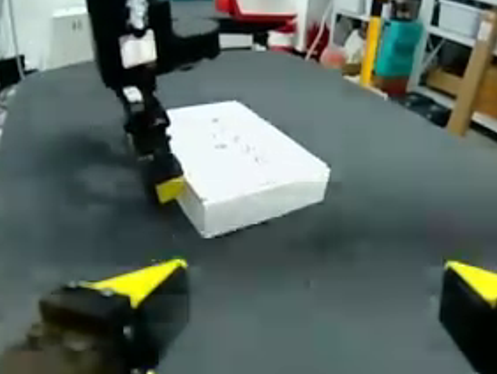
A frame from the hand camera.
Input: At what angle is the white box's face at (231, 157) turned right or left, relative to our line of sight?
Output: 4° right
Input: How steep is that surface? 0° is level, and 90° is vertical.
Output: 1°
